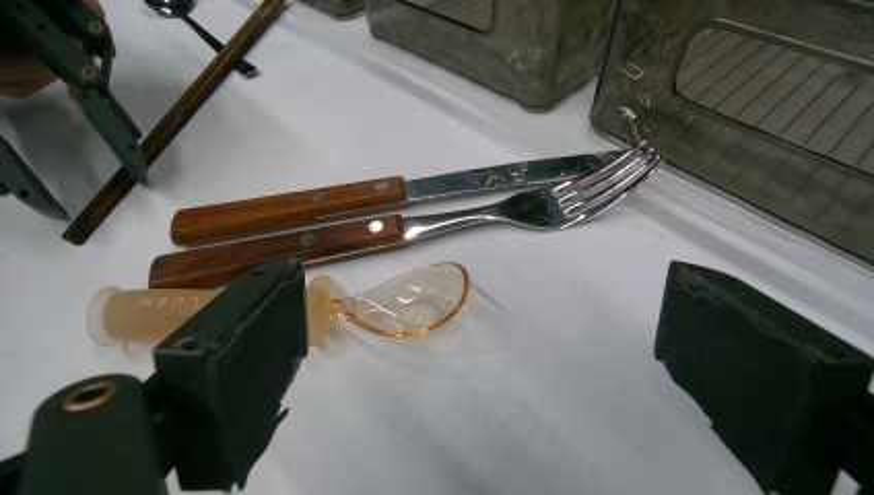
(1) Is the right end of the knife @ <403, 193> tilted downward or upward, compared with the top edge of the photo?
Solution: upward
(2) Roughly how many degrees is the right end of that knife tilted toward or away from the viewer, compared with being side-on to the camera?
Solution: away from the viewer by 4°
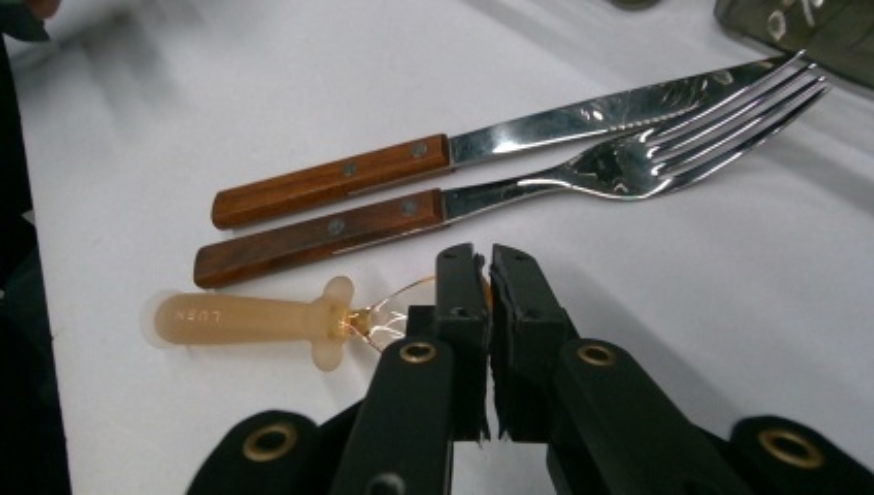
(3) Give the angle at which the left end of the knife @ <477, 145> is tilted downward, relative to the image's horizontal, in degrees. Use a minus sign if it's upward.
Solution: 14
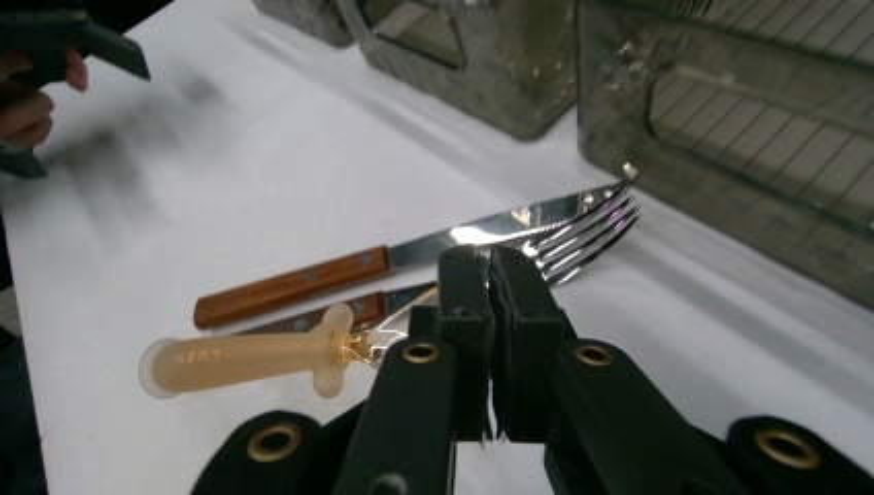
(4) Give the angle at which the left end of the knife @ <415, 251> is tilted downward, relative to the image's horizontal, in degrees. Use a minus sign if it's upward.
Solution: 16
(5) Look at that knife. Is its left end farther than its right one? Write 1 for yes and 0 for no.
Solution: 1
